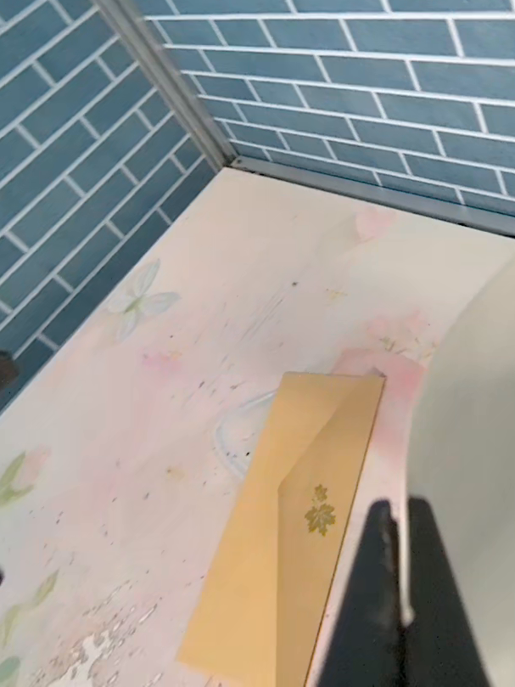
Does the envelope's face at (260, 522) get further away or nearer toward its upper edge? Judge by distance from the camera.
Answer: Further away
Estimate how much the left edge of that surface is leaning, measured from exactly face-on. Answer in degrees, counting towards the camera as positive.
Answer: -33
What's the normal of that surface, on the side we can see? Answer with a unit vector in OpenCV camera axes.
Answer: x=-0.52, y=-0.53, z=-0.67
